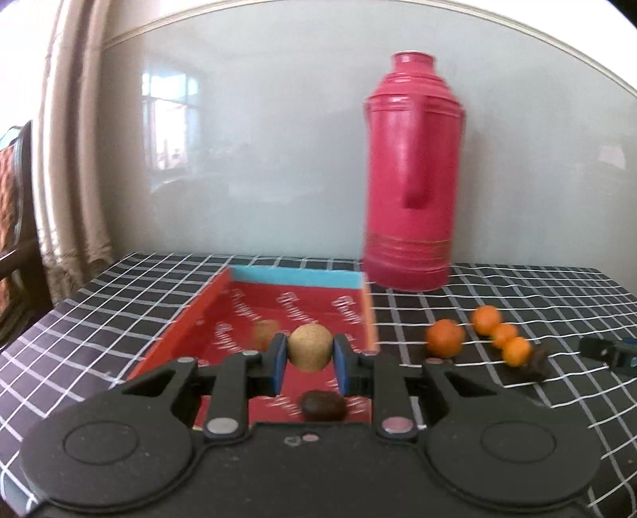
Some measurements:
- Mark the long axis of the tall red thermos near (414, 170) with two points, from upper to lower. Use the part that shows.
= (413, 51) and (404, 291)
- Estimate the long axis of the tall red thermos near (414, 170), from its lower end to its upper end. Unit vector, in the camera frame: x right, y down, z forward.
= x=-0.01, y=-0.93, z=-0.37
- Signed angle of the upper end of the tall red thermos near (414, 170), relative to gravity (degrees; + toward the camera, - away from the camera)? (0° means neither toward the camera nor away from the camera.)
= 1
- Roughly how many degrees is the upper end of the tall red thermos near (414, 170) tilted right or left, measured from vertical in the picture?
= 2° right
